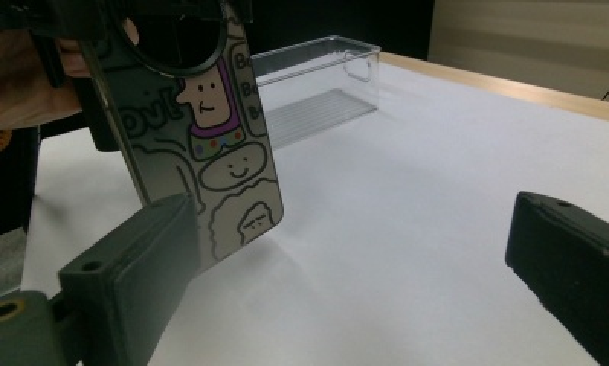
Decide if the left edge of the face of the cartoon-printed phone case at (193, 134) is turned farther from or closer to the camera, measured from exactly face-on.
Closer to the camera
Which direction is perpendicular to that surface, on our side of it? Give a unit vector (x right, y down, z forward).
(0.65, 0.18, -0.74)
